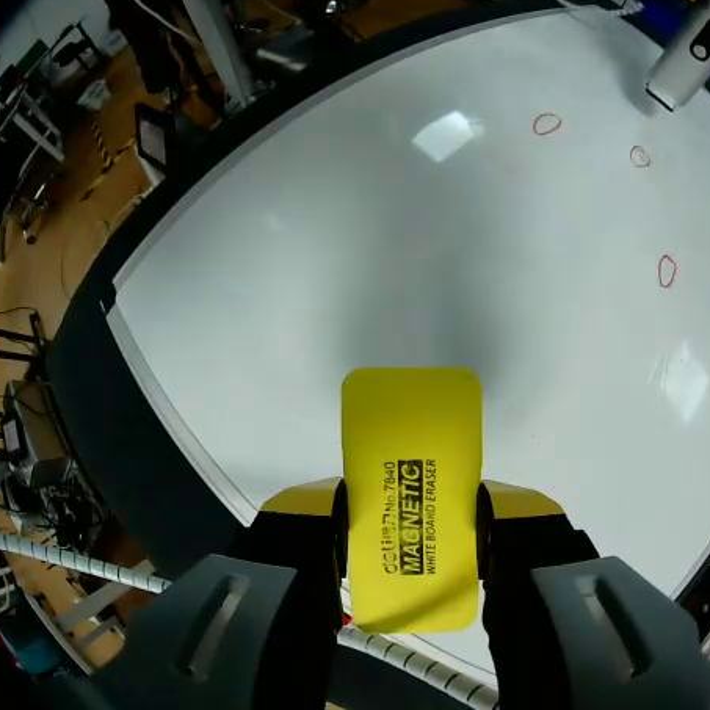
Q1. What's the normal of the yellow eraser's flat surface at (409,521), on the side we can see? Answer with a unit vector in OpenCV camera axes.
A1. x=-0.11, y=-0.18, z=-0.98

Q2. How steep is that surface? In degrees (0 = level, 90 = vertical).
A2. 6°

